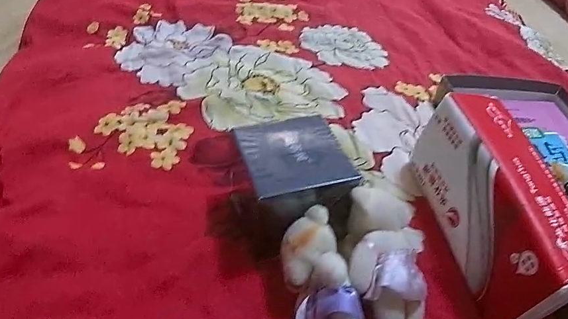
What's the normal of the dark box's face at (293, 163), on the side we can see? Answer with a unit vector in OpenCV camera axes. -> (0.07, -0.72, -0.69)
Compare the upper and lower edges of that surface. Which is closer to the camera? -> Lower.
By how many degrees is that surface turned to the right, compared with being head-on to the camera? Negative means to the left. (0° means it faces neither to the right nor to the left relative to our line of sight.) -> 7
